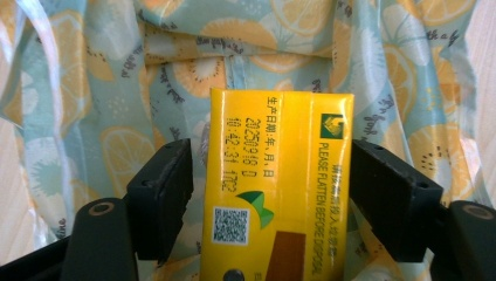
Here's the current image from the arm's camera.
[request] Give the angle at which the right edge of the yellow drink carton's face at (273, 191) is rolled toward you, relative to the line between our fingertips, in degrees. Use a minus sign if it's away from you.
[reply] 1
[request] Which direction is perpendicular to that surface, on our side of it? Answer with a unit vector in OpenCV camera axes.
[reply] (-0.01, 0.00, -1.00)
